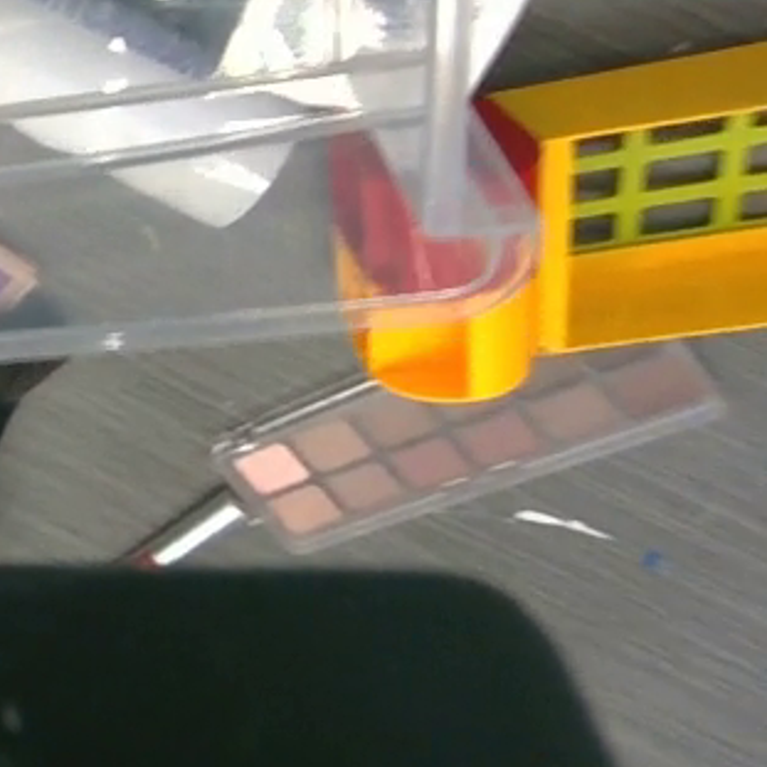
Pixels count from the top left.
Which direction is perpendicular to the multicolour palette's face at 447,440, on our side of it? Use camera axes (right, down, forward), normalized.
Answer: x=0.13, y=0.60, z=-0.79
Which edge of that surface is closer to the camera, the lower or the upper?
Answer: The upper edge.
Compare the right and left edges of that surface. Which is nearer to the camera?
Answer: The left edge.
